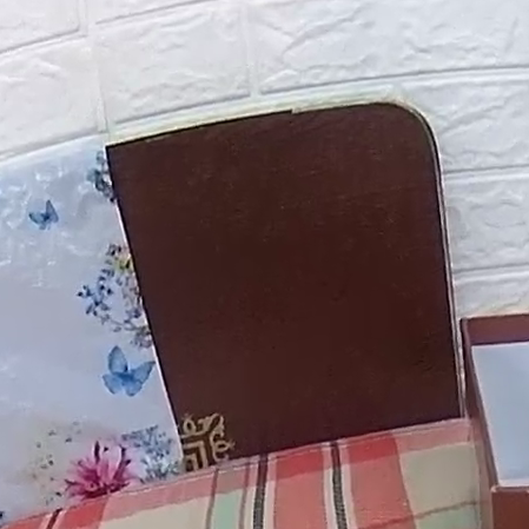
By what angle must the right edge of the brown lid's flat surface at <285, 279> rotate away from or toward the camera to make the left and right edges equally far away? Turn it toward the camera by 2 degrees.
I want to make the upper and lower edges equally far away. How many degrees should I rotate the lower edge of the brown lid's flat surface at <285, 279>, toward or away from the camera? Turn it toward the camera by 9 degrees.
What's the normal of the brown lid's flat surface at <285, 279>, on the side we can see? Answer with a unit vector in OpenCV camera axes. [0.02, 0.14, -0.99]
